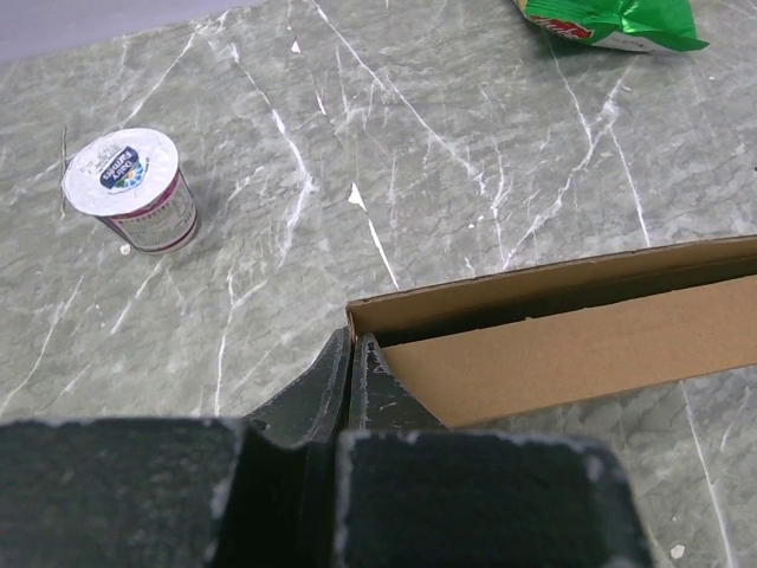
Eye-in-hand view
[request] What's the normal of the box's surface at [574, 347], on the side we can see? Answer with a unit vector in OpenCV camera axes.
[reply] x=0.02, y=-0.40, z=-0.92
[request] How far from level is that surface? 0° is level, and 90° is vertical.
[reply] 6°
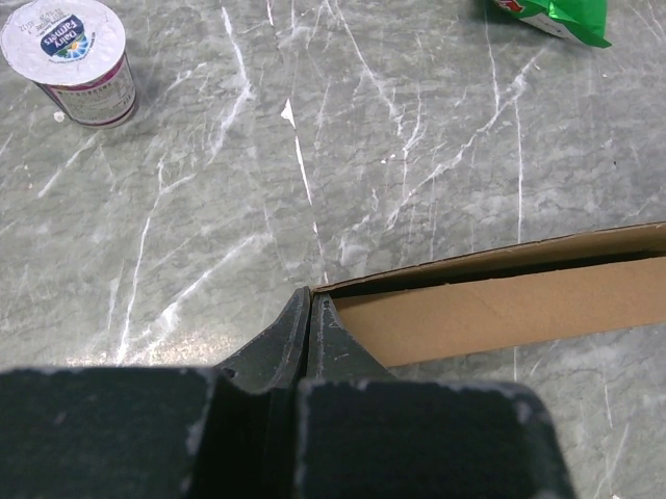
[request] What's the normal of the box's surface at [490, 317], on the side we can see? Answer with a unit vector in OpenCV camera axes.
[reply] x=0.15, y=-0.25, z=-0.96
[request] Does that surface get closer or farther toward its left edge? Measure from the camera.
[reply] closer
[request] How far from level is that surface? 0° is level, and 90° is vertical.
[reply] 4°
